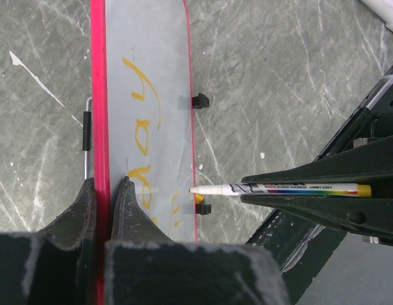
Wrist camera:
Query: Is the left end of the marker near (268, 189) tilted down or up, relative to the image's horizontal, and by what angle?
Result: 0°
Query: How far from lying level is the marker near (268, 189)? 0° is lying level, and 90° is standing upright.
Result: 45°
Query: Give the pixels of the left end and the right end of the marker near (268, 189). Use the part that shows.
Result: (189, 190) and (370, 188)
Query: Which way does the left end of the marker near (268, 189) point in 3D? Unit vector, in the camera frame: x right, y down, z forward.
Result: (-0.95, 0.08, 0.31)
